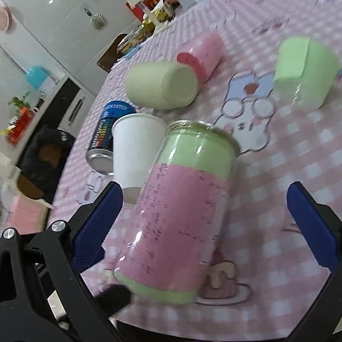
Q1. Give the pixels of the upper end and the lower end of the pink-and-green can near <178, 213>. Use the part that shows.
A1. <205, 122> and <153, 300>

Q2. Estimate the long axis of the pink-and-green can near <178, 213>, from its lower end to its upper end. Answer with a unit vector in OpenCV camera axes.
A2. (0.31, -0.91, 0.28)

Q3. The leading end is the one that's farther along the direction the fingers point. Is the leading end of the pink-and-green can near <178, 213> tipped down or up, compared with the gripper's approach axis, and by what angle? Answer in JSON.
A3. {"direction": "up", "degrees": 43}

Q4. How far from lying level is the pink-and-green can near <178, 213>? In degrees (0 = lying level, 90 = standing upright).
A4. 1 deg.

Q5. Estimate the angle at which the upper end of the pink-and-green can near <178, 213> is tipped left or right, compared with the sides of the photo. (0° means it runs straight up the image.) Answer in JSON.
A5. {"direction": "right", "degrees": 16}

